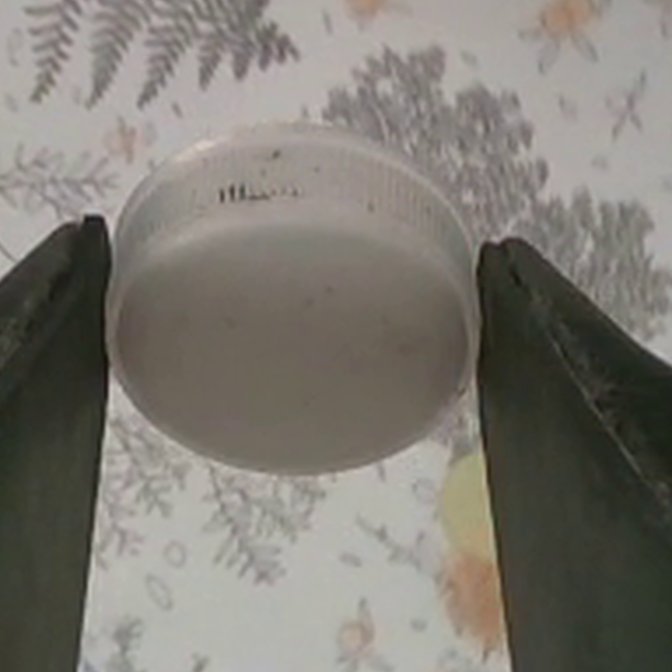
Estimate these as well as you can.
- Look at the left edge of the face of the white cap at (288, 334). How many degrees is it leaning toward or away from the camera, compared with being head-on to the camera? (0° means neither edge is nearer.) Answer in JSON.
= {"direction": "none", "degrees": 0}
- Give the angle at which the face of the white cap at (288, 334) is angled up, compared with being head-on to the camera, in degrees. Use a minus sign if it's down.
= -43
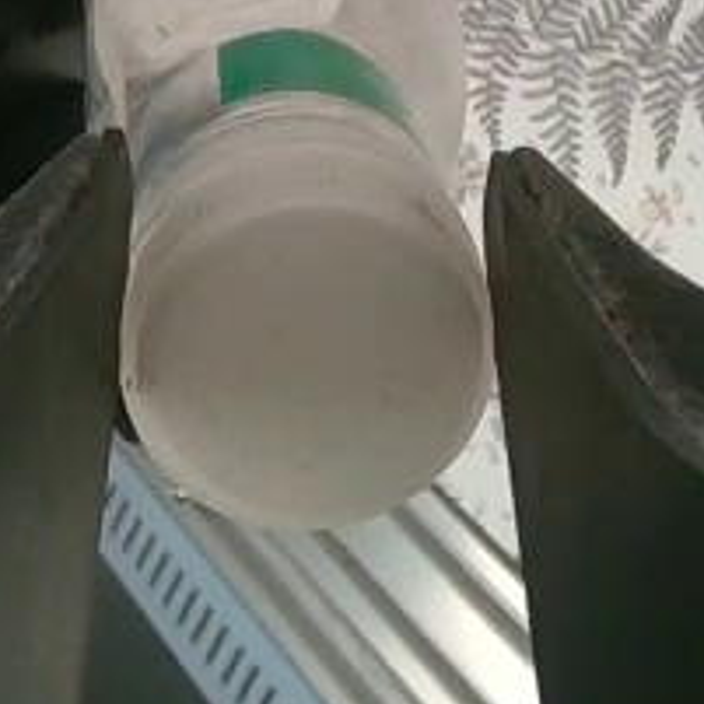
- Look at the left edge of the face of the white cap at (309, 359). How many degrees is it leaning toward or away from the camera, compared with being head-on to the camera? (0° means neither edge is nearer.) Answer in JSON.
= {"direction": "toward", "degrees": 3}
